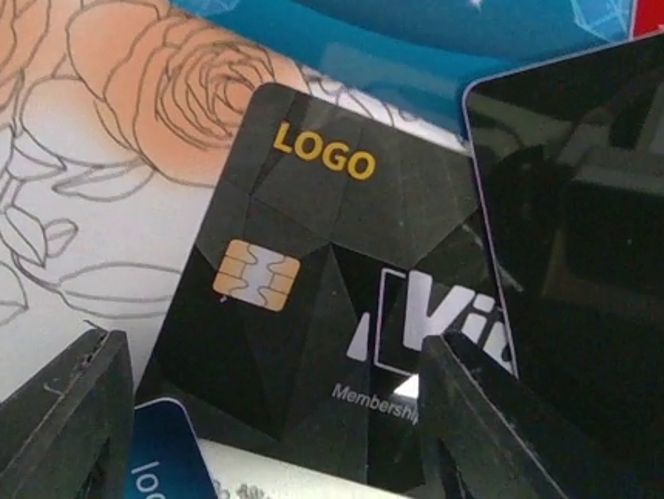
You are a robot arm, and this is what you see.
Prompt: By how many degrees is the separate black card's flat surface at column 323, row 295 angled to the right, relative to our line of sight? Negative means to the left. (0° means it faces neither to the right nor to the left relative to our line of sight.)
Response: 12

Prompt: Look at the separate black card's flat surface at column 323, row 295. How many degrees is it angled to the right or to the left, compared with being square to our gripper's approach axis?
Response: Right by 8 deg.

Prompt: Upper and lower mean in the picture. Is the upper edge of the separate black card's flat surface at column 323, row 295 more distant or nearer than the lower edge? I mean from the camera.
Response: Nearer.

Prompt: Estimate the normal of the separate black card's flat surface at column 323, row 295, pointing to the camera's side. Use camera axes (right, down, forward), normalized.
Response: [0.20, 0.32, -0.93]

